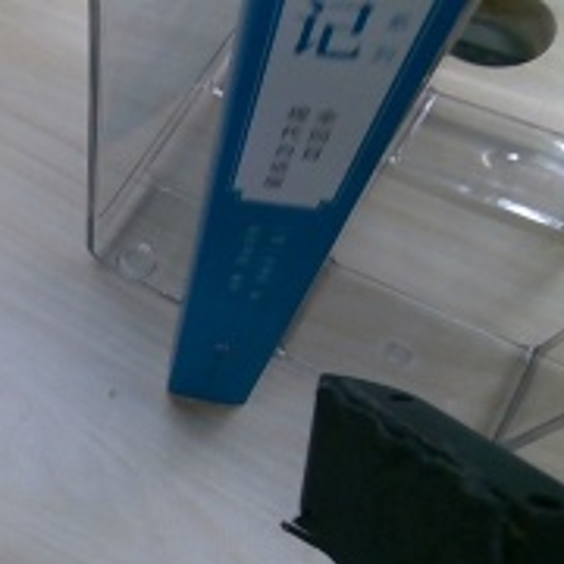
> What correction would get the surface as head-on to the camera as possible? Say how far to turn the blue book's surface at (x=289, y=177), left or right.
turn it right by 4 degrees
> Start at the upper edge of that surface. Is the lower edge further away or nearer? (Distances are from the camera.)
further away
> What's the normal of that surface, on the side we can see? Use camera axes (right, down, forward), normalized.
x=-0.07, y=0.86, z=-0.51
